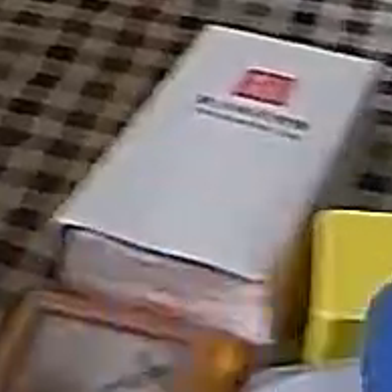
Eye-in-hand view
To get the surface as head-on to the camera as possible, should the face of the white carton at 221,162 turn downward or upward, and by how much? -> turn it 51 degrees downward
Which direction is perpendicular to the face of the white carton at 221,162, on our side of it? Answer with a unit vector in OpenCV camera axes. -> [0.05, -0.75, -0.65]
